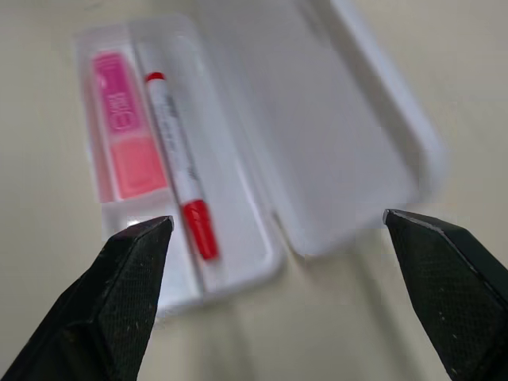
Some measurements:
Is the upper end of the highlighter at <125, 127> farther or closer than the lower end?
farther

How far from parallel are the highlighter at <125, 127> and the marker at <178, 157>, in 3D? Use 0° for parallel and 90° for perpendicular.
1°

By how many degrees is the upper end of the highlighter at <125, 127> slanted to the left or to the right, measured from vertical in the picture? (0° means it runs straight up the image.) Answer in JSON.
{"direction": "left", "degrees": 13}

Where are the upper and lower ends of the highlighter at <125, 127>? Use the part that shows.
<107, 51> and <140, 195>

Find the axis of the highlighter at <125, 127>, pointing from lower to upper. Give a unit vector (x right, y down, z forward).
x=-0.33, y=-0.89, z=0.32

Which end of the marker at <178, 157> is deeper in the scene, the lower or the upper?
upper

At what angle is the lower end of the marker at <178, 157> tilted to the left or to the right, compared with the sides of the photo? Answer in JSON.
{"direction": "right", "degrees": 17}

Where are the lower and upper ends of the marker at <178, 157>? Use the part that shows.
<210, 260> and <144, 43>

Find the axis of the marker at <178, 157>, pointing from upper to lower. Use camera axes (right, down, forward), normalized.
x=0.34, y=0.89, z=-0.30

